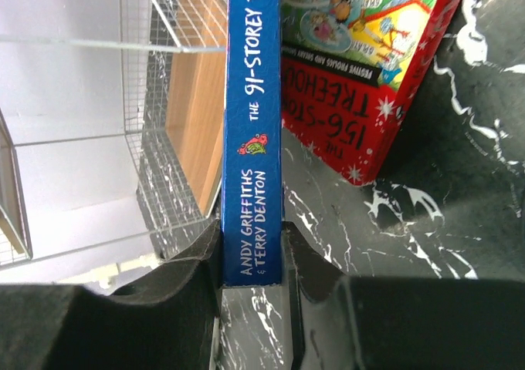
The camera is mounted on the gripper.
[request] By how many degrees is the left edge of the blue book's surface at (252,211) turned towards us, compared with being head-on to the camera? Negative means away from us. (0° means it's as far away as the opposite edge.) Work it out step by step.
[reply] Normal (right, down, forward): [0.06, -0.04, -1.00]
Result: 2
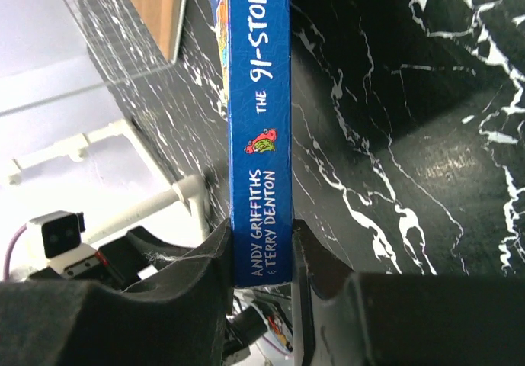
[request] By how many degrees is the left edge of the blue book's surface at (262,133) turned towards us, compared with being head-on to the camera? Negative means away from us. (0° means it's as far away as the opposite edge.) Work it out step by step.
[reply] Normal (right, down, forward): [0.04, 0.12, -0.99]
Result: 2
